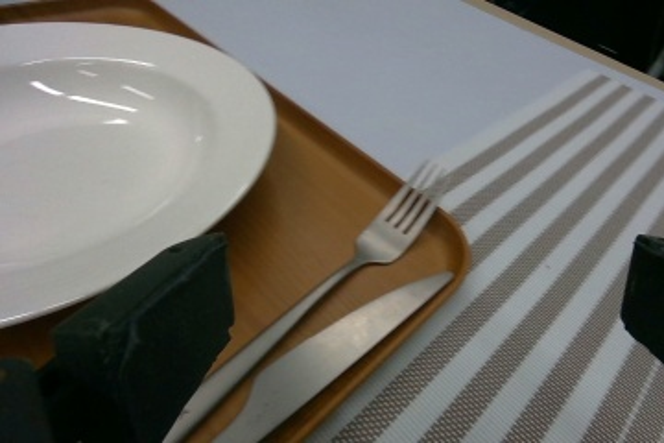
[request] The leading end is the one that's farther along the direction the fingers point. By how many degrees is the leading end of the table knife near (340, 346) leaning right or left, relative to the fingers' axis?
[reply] 49 degrees right
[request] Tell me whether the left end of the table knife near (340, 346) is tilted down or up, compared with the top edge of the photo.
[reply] Down
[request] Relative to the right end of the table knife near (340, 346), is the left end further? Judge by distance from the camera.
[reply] No
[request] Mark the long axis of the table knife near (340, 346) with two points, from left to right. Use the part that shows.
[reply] (214, 439) and (446, 268)
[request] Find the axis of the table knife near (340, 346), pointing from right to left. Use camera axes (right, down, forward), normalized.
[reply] x=-0.80, y=0.43, z=-0.42
